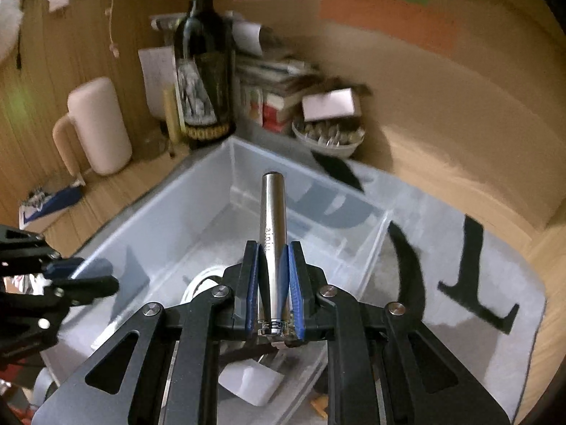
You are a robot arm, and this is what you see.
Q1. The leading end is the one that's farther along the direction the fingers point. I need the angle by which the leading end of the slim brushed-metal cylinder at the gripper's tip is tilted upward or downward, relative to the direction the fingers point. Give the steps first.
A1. Ends: upper x=271, y=172; lower x=275, y=335
Axis, lower to upper (right, down, forward): (-0.05, -0.85, 0.52)
Fingers: (-0.05, -0.33, 0.94)
Result: Up by 39 deg

